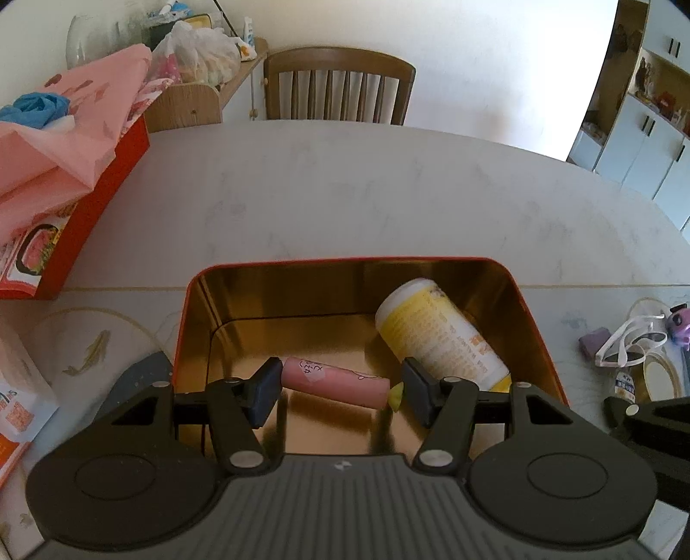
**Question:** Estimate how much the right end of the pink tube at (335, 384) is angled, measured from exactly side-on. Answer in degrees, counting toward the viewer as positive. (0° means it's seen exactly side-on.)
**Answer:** 1

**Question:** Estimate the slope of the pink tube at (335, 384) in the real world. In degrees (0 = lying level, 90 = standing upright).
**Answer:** 1 degree

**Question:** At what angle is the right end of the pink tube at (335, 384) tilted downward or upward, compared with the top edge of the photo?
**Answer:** Downward by 14 degrees

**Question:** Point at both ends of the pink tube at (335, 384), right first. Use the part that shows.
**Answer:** (388, 396) and (282, 370)

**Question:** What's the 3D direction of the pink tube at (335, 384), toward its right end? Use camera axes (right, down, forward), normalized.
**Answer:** (0.97, 0.23, -0.06)

